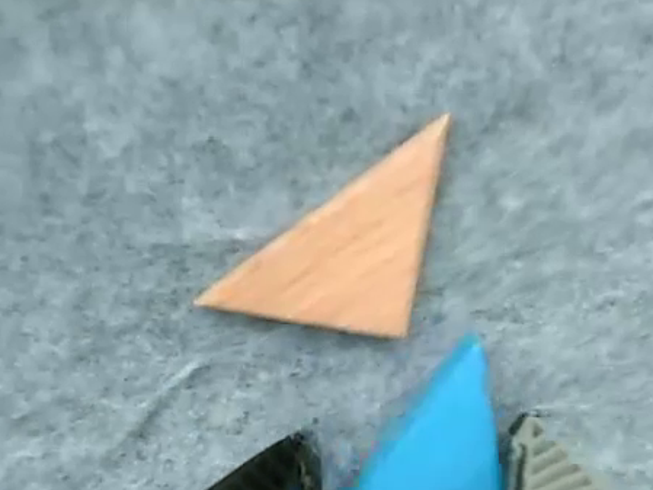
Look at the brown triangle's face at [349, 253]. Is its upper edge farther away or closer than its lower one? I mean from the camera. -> closer
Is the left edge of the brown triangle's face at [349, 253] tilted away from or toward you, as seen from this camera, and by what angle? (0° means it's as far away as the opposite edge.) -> 5 degrees away
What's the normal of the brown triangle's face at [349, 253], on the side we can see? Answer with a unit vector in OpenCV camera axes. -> [-0.11, 0.21, -0.97]
